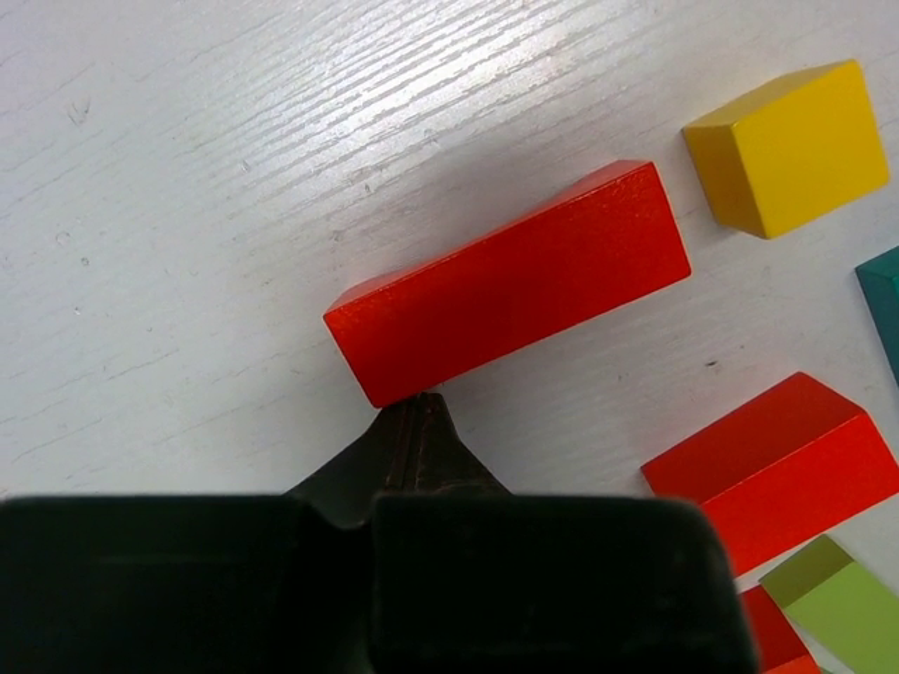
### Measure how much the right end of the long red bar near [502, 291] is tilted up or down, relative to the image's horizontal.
Up by 24 degrees

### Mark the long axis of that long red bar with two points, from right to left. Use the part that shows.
[674, 214] and [343, 362]

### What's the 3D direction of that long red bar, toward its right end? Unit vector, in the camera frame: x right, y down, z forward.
[0.90, -0.40, -0.16]

